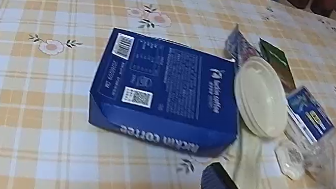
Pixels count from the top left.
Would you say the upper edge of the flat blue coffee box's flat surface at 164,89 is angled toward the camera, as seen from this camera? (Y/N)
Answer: N
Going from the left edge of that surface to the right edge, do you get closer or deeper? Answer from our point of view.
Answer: deeper
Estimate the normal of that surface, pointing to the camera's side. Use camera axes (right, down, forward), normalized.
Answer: (0.24, -0.65, -0.72)
